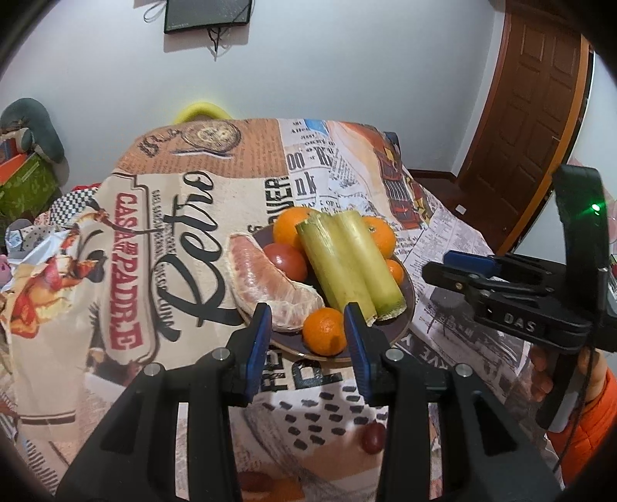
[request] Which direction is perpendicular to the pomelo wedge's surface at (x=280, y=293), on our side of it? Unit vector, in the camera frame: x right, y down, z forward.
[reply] (0.32, -0.49, -0.81)
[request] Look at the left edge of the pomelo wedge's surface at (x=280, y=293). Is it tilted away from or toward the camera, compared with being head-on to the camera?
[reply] toward the camera
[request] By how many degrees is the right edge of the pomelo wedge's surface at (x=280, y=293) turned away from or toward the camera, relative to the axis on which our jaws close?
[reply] away from the camera by 18°
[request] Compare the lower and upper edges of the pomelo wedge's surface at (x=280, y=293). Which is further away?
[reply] the upper edge
